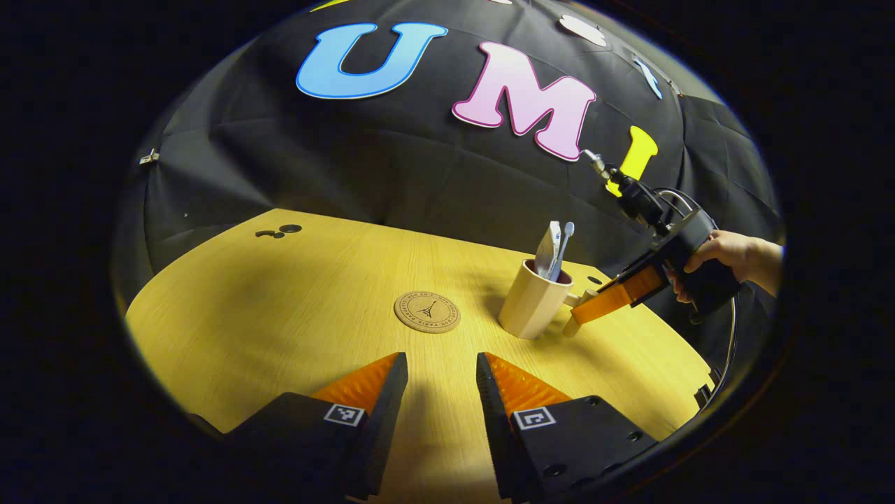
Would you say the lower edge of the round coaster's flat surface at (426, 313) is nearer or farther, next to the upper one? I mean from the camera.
nearer
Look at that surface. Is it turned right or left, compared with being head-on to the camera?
right
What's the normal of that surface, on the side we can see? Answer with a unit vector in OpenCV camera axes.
(0.26, -0.88, -0.39)
